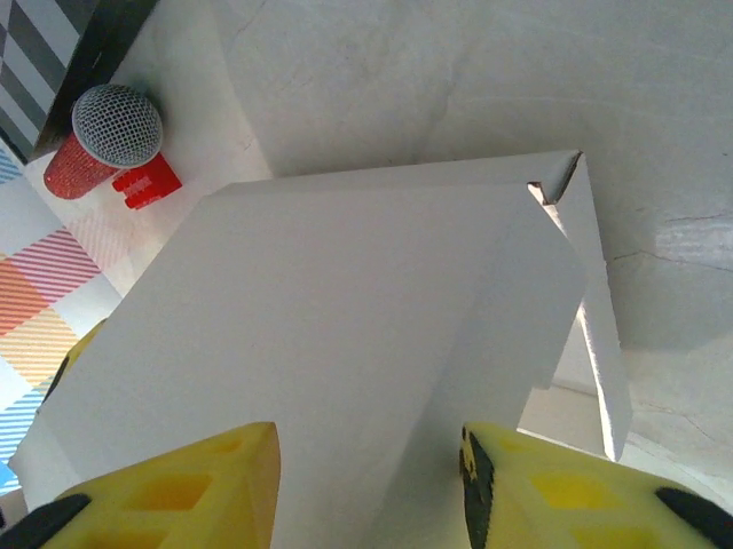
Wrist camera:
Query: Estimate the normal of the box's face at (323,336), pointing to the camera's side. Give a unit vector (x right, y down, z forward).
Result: [-0.52, -0.58, -0.62]
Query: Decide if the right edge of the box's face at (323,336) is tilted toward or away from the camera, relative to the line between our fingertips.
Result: toward
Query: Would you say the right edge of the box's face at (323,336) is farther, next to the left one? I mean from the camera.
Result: no
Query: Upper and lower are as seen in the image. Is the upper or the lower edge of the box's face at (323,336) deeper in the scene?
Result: upper
